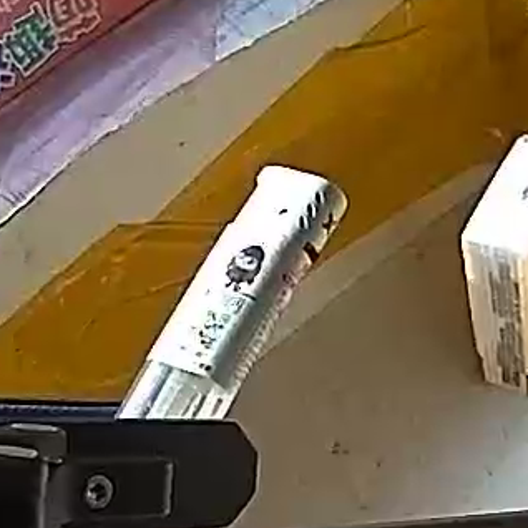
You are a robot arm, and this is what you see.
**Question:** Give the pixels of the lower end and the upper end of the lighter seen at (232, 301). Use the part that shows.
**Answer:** (154, 435) and (313, 168)

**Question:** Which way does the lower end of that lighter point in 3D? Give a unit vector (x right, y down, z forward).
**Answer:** x=-0.48, y=0.80, z=-0.35

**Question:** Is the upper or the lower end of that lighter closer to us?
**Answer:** lower

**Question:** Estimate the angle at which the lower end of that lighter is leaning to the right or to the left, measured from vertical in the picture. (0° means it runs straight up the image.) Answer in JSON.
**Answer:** {"direction": "left", "degrees": 31}

